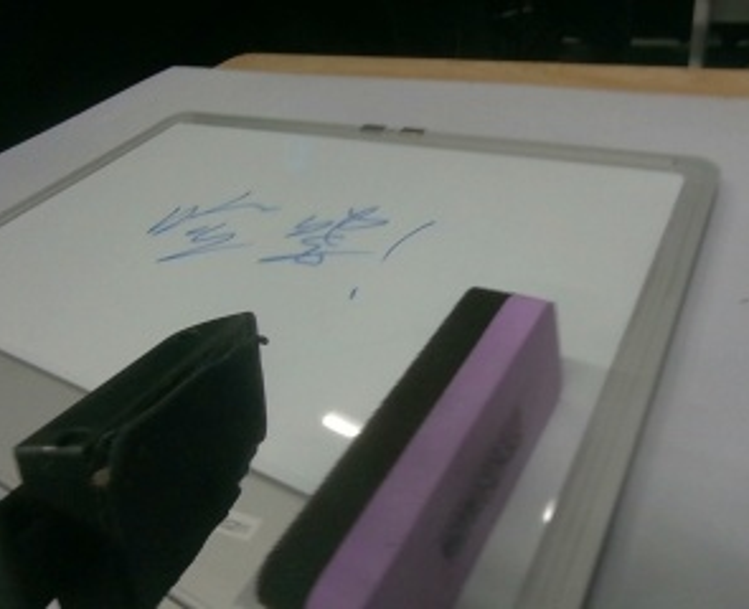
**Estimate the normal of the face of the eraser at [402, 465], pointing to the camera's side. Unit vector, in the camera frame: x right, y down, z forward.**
x=-0.22, y=-0.75, z=-0.63

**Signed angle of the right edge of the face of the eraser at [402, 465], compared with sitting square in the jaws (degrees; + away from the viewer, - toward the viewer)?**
-6

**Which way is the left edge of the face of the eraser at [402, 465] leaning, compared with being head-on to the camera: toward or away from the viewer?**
away

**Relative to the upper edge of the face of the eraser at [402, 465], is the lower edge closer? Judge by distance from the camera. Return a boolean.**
true

